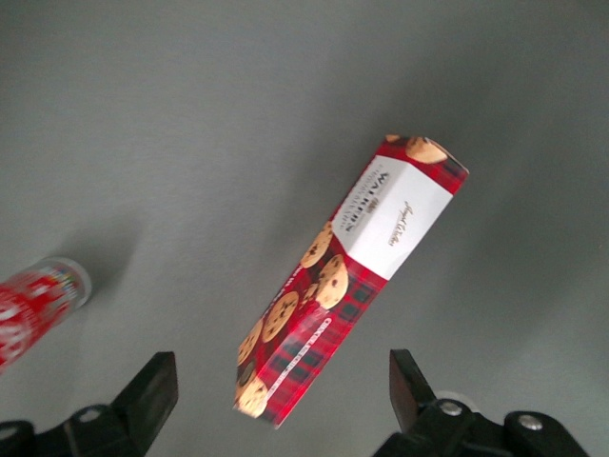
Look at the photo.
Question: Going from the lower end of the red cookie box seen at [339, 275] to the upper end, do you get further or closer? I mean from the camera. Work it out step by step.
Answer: Ends: upper [435, 142]; lower [241, 412]
Axis, lower to upper (right, down, forward): x=0.56, y=-0.82, z=-0.15
Result: Closer

